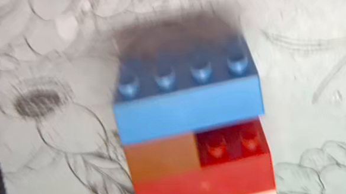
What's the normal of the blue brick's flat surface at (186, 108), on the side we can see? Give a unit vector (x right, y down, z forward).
(0.00, 0.51, -0.86)
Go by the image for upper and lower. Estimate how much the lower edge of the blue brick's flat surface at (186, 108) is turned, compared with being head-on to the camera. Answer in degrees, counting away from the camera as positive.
32
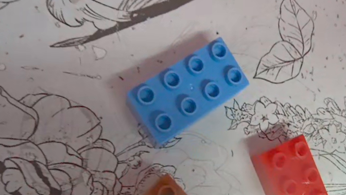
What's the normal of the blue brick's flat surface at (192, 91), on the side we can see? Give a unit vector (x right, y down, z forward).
(0.12, -0.25, -0.96)
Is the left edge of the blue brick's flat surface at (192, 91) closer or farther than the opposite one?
closer
